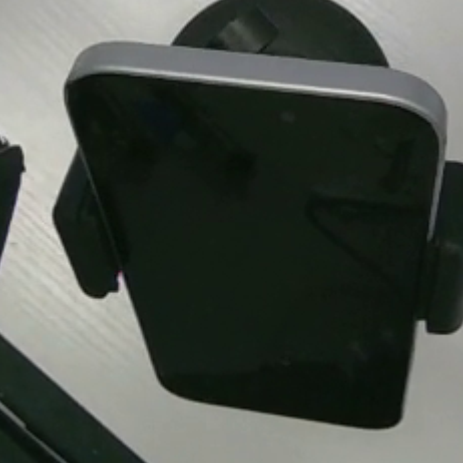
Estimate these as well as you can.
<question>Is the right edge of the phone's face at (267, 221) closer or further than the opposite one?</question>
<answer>closer</answer>
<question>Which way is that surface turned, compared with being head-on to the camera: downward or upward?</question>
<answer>down</answer>
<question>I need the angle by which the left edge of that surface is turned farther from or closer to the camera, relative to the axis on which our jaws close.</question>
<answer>farther by 10 deg</answer>
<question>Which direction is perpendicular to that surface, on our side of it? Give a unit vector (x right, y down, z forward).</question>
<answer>(-0.20, 0.83, -0.52)</answer>
